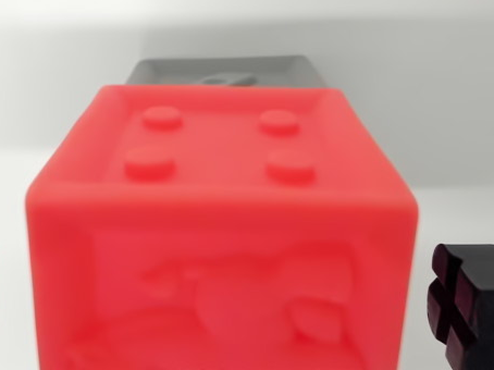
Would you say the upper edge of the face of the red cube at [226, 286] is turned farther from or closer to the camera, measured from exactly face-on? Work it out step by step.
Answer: Normal (right, down, forward): x=0.04, y=0.34, z=-0.94
Result: closer
